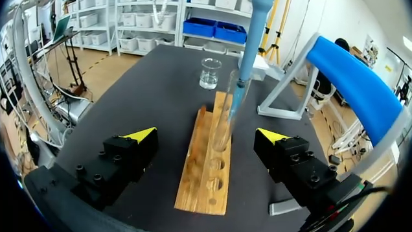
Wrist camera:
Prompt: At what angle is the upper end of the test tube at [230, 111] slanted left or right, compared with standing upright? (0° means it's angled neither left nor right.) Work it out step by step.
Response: Ends: upper [241, 71]; lower [216, 151]
Axis, lower to upper (right, down, forward): x=0.11, y=-0.69, z=-0.71
Up: x=0.13, y=-0.66, z=-0.74
Result: Left by 2°.

